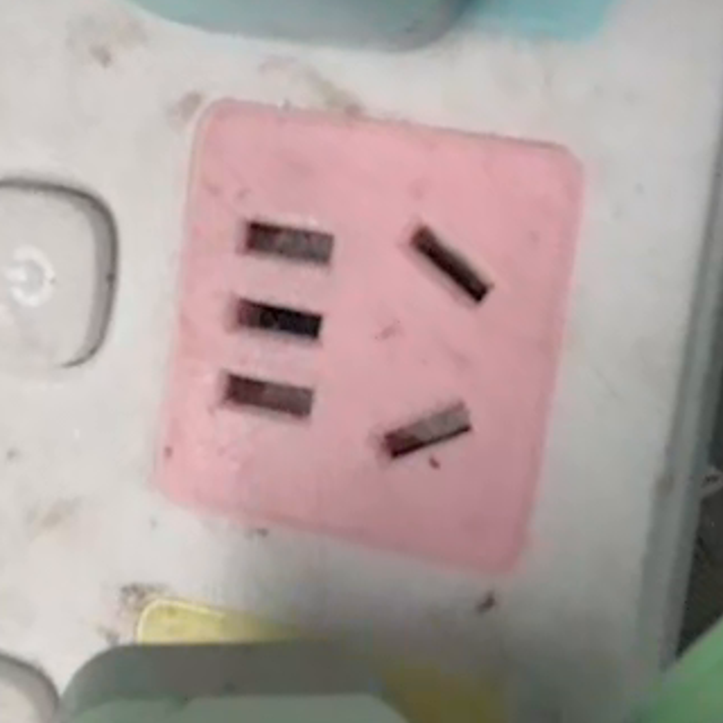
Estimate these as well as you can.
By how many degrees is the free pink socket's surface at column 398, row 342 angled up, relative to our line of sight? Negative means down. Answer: -5
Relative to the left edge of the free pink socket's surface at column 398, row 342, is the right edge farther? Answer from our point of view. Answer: no
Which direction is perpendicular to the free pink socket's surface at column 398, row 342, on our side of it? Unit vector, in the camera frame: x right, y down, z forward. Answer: x=-0.24, y=0.10, z=-0.96
